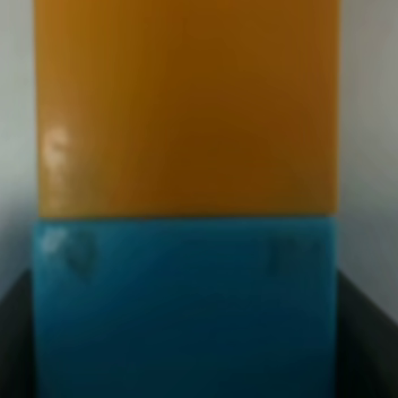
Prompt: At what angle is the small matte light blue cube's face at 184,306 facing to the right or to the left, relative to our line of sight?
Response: right by 4 degrees

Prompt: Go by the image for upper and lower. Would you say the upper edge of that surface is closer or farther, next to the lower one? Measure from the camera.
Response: closer

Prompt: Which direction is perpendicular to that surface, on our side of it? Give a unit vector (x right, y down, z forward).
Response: [0.08, 0.16, -0.98]

